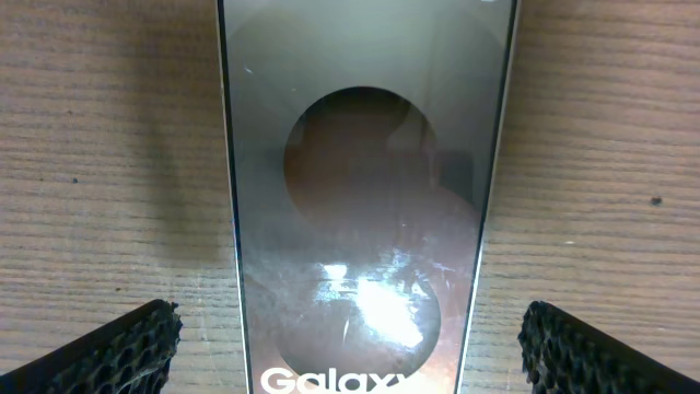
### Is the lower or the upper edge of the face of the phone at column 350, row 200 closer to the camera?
the upper edge

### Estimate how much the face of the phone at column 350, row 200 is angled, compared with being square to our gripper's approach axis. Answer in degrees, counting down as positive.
-8

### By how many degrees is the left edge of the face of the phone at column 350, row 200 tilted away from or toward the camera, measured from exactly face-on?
1° toward the camera

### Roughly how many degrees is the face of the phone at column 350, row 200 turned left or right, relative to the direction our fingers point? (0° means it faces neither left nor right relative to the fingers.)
2° right

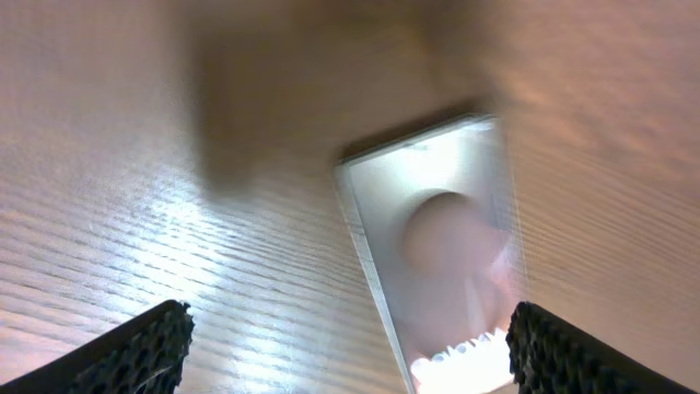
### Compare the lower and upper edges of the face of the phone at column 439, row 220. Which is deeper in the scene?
the lower edge

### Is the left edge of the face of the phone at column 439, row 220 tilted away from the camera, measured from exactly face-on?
no

